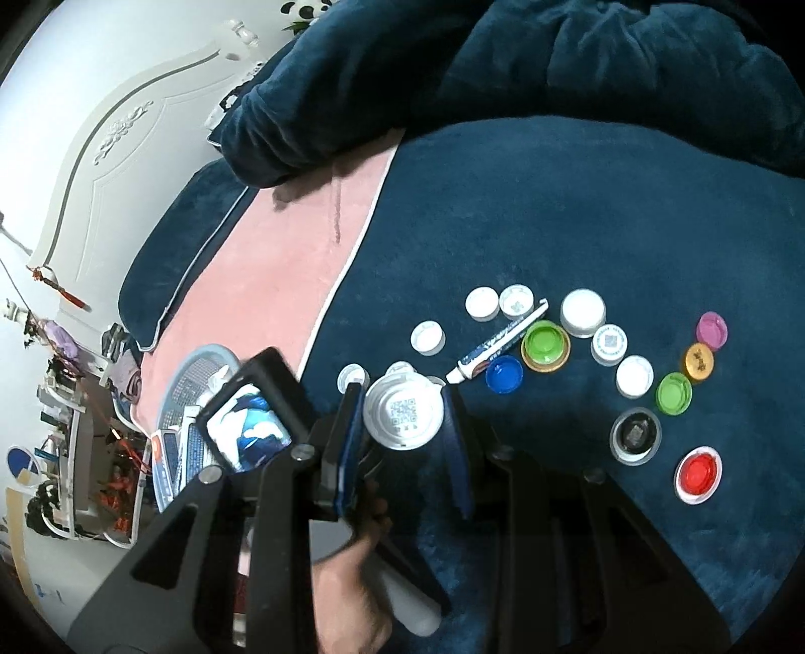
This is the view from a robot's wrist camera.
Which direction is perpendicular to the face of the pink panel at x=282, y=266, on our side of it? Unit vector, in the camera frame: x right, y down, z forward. [-0.42, -0.44, -0.80]
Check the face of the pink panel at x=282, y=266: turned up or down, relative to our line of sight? Up.
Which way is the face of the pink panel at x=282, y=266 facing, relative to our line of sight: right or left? Left.
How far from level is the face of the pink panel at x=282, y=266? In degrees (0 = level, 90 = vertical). 3°.
